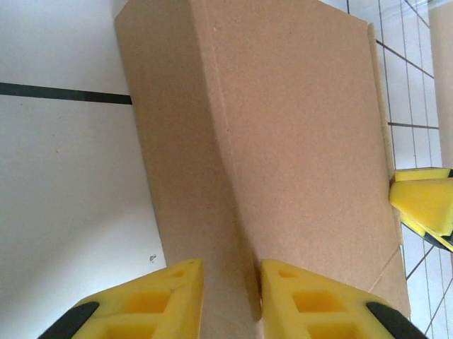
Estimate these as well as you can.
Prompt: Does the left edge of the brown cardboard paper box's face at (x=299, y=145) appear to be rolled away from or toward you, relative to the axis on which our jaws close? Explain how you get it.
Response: Normal (right, down, forward): [0.68, -0.09, -0.72]
Line between the fingertips: [1.00, 0.00, 0.00]
Result: Toward

